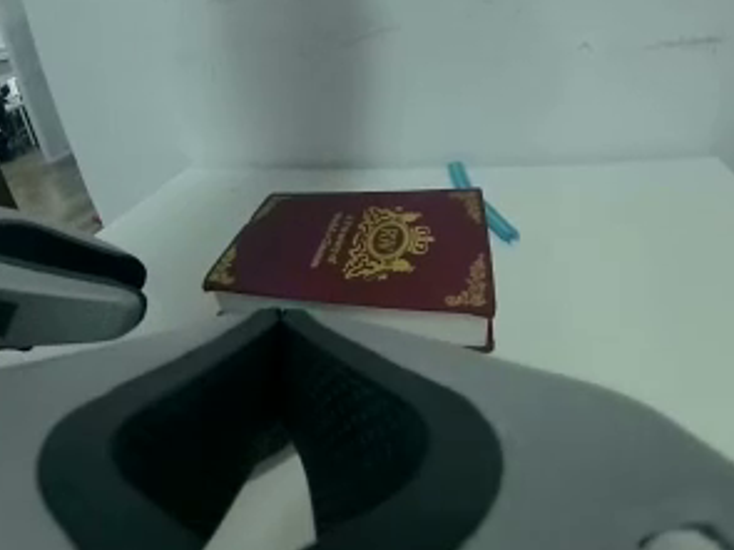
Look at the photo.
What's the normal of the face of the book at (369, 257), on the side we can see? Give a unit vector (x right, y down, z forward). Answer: [-0.13, -0.73, -0.67]
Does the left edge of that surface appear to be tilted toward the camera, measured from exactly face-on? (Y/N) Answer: N
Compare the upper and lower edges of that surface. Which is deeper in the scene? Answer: Upper
